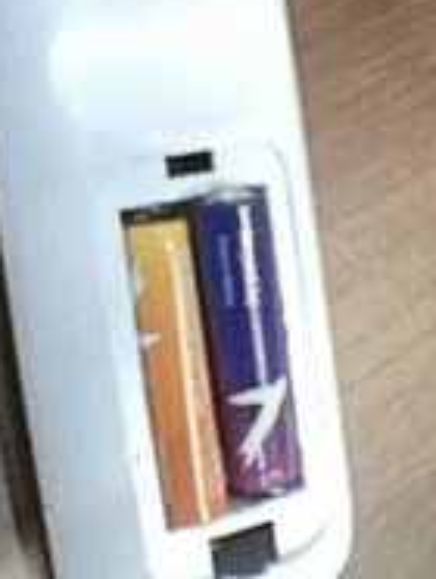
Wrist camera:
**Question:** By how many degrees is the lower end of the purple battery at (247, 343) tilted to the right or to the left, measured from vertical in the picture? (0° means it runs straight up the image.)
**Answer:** 7 degrees right

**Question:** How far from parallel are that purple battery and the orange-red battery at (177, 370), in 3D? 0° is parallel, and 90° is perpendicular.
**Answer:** 2 degrees

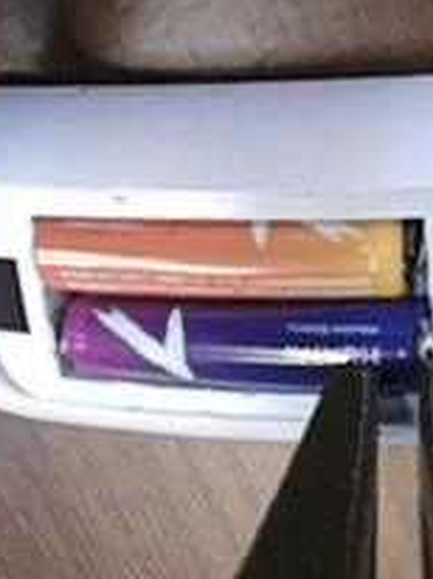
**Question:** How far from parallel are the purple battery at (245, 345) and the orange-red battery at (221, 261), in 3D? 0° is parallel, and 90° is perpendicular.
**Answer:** 6 degrees

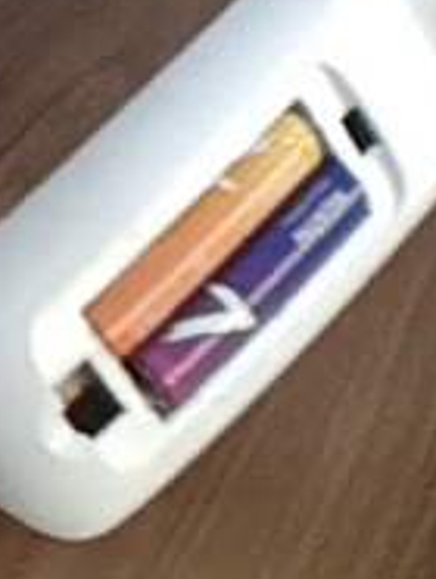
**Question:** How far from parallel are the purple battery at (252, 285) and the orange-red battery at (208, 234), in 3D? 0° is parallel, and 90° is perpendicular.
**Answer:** 1 degree

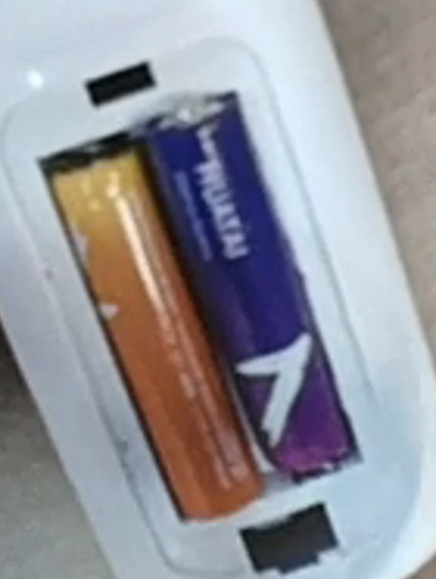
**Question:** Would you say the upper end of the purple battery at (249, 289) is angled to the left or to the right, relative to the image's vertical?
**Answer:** left

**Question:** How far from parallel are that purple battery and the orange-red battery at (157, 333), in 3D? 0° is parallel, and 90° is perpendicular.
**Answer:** 1 degree

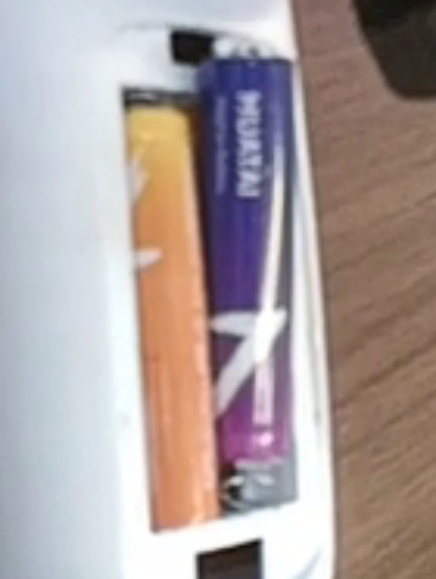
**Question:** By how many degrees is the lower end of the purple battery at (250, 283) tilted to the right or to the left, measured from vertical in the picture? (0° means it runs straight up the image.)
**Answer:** 1 degree right

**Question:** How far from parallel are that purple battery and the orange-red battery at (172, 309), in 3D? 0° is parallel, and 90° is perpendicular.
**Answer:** 6 degrees

